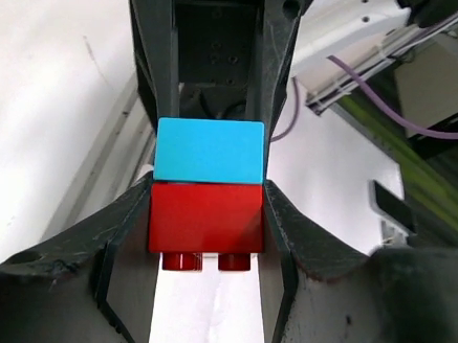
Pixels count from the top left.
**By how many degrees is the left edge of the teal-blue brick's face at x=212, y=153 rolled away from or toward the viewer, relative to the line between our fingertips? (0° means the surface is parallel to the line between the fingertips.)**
0 degrees

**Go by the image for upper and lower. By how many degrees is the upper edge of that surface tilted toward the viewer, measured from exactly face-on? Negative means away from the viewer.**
-22

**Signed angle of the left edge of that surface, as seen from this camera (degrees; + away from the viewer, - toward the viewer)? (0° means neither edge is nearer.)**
2

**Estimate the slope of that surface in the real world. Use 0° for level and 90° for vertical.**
40 degrees

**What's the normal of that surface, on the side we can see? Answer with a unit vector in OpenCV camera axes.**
[0.00, -0.34, -0.94]

